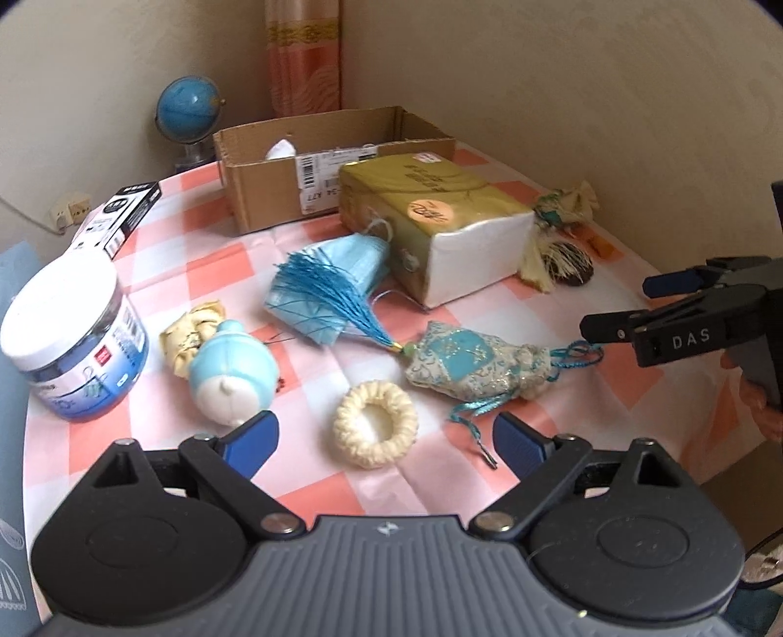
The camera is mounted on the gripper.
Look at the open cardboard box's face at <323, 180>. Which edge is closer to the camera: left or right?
left
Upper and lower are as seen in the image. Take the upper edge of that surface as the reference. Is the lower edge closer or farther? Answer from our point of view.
farther
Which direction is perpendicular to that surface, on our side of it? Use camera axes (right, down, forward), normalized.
[0.44, 0.68, -0.58]
